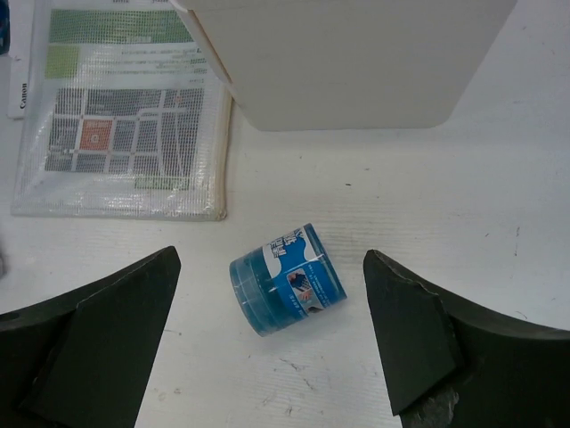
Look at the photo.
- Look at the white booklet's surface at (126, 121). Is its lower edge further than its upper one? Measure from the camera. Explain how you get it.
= Normal (right, down, forward): [-0.19, -0.15, -0.97]
Result: no
